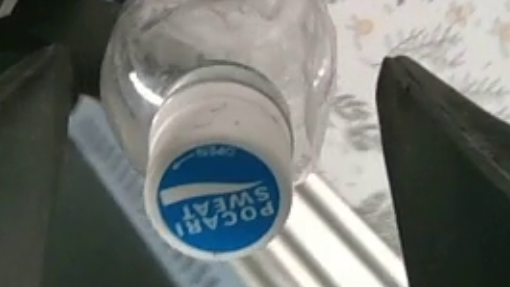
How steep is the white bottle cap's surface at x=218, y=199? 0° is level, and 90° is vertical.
43°.

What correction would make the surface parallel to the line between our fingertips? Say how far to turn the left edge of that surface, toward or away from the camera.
Turn it 1° toward the camera.

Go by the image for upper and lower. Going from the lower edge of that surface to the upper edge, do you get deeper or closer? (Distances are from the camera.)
Closer.

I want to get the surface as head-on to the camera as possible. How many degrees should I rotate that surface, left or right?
Turn it 3° right.

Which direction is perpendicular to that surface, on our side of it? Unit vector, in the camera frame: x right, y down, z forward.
(0.00, 0.43, -0.90)

